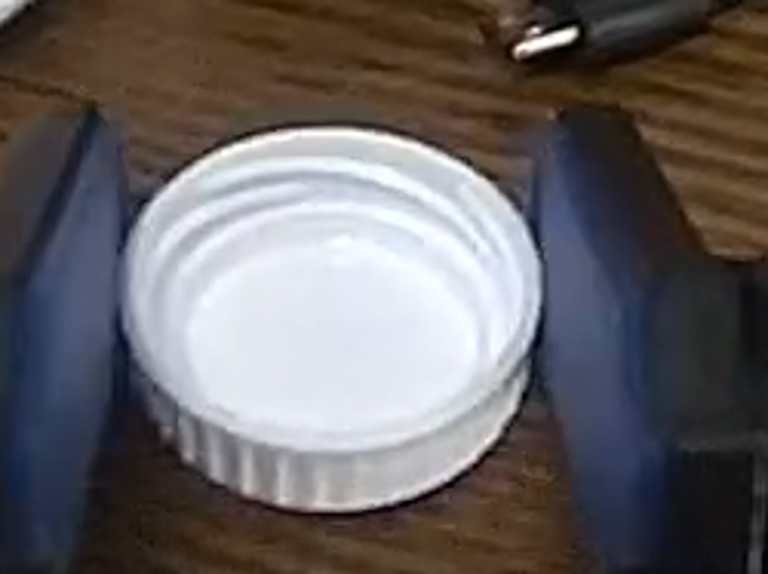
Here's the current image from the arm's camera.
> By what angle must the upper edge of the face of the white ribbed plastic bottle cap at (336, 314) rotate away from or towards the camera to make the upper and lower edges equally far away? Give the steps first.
Normal (right, down, forward): (0.05, -0.42, -0.91)
Result: turn it towards the camera by 24 degrees
